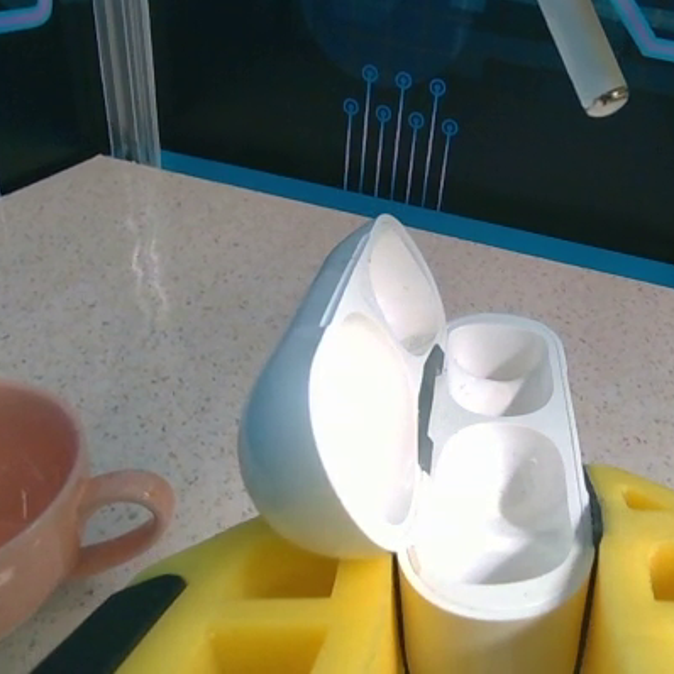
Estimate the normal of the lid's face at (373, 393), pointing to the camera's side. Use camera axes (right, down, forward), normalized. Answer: x=0.82, y=-0.37, z=-0.44
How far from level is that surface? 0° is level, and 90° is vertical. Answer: 54°
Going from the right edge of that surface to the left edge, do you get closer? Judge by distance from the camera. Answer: yes
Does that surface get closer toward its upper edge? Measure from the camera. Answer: no
